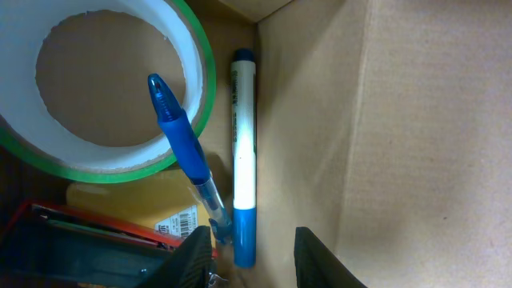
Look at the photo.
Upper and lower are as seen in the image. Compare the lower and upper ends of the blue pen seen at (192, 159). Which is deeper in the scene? lower
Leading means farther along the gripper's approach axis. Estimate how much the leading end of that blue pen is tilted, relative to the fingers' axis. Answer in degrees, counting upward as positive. -64
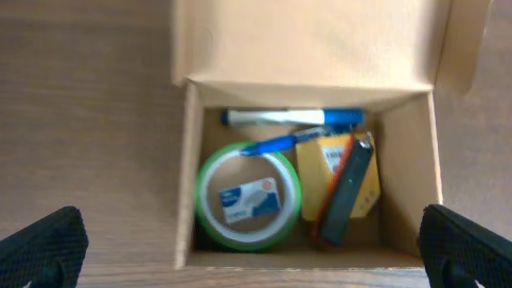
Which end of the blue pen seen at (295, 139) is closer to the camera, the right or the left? left
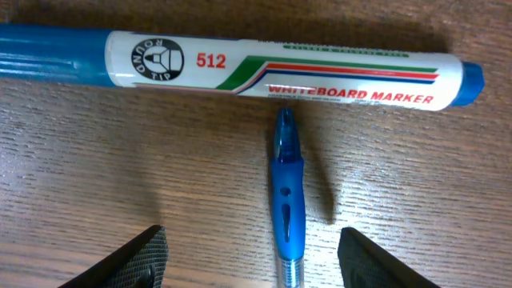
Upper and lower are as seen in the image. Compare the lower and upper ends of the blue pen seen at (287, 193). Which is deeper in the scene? lower
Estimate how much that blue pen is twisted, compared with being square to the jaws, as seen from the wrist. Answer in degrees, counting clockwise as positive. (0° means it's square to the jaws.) -4
